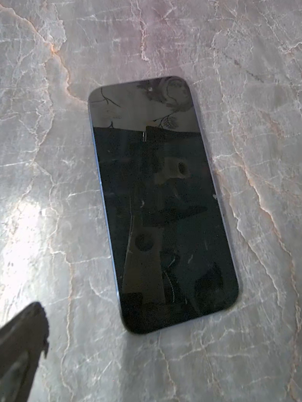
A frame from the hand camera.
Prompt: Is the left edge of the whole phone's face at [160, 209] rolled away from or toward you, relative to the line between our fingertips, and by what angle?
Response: 7° toward

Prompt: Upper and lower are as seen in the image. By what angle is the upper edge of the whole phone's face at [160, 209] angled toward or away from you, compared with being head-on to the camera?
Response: 9° away

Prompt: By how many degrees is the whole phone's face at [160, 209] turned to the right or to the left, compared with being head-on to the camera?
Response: 4° right

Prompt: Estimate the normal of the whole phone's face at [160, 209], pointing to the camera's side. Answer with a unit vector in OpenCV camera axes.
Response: x=0.04, y=-0.18, z=-0.98

